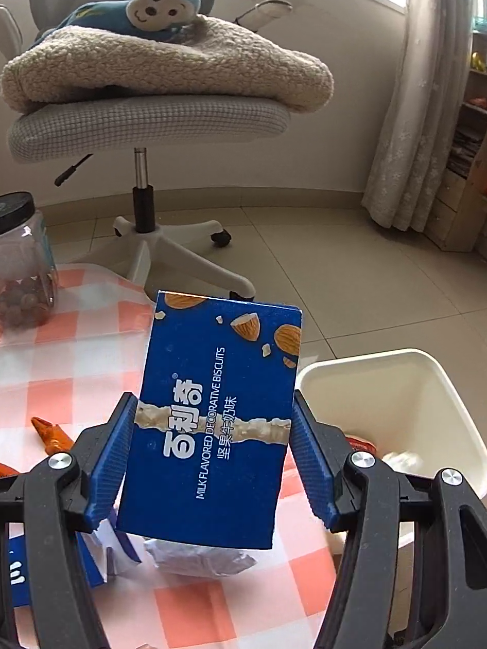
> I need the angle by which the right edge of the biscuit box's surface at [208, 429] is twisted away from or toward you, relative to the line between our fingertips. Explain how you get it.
Normal (right, down, forward): x=0.13, y=-0.27, z=-0.95
Line between the fingertips: x=0.99, y=0.01, z=0.11
Result: Away by 1 degree.
